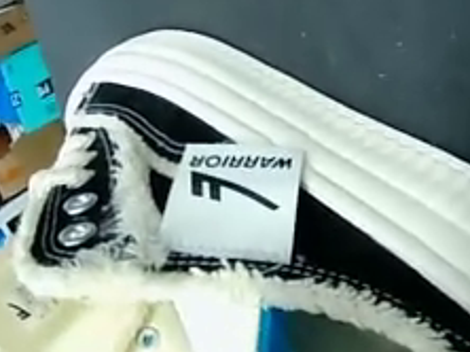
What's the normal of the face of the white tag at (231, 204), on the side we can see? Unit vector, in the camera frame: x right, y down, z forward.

x=-0.26, y=-0.57, z=-0.78

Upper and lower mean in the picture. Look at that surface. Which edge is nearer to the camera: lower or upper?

lower

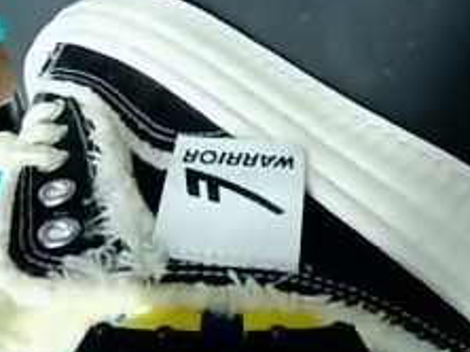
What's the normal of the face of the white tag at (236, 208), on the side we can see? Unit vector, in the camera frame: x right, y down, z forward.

x=-0.06, y=-0.45, z=-0.89

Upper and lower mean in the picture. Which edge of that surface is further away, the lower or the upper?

upper

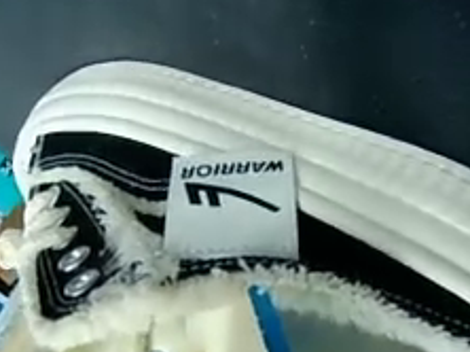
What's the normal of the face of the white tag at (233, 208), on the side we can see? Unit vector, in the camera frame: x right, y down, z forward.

x=-0.27, y=-0.44, z=-0.86

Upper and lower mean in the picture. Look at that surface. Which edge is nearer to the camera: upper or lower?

lower

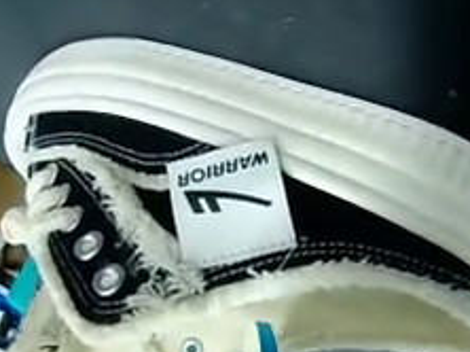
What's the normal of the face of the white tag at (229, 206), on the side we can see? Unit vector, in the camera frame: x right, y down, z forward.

x=-0.17, y=-0.28, z=-0.94

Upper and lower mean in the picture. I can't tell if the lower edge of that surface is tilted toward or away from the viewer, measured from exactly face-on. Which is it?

toward

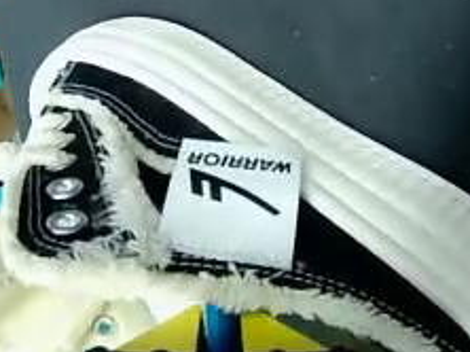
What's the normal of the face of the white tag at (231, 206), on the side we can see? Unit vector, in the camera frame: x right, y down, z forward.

x=-0.06, y=-0.62, z=-0.78

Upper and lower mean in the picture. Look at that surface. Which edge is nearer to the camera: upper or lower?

lower

